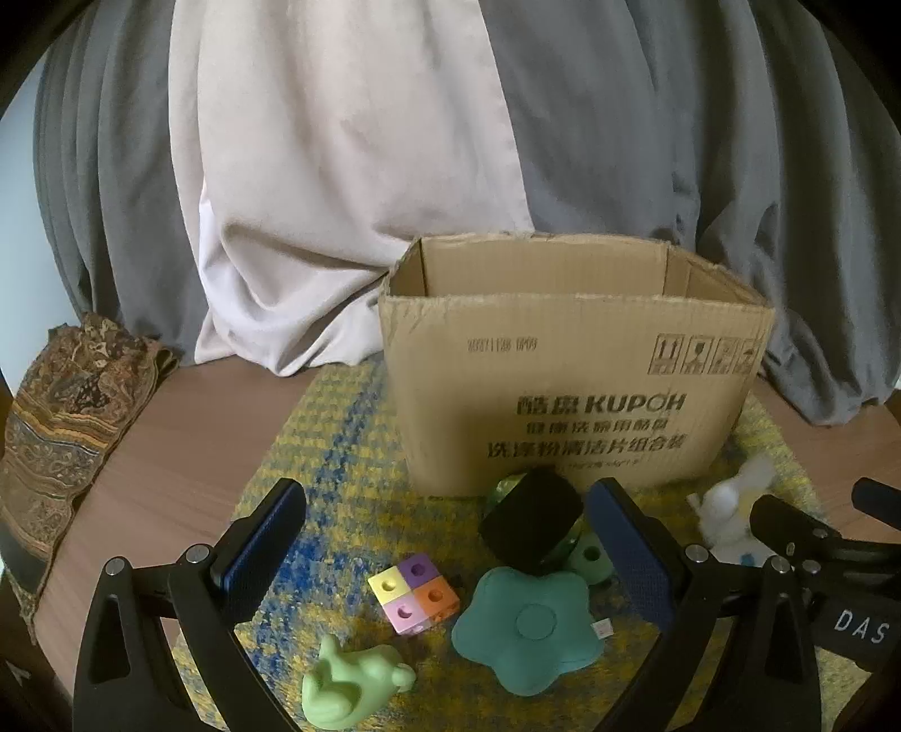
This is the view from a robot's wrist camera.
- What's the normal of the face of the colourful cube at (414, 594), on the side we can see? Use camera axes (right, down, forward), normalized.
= x=-0.09, y=-0.82, z=-0.56
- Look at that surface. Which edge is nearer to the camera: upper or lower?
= lower
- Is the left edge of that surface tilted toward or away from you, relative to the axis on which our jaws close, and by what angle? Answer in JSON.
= {"direction": "away", "degrees": 6}
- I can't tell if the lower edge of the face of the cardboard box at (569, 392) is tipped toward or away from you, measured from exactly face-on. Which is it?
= away
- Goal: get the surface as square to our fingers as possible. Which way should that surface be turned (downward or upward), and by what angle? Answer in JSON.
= {"turn": "up", "degrees": 21}
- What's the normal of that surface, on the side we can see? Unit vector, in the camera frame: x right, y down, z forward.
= x=-0.07, y=0.56, z=-0.83
